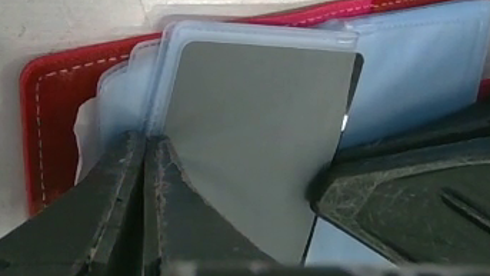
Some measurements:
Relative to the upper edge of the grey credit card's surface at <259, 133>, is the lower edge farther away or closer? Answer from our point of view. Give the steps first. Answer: Normal (right, down, forward): (0.50, 0.46, -0.74)
Result: Farther away
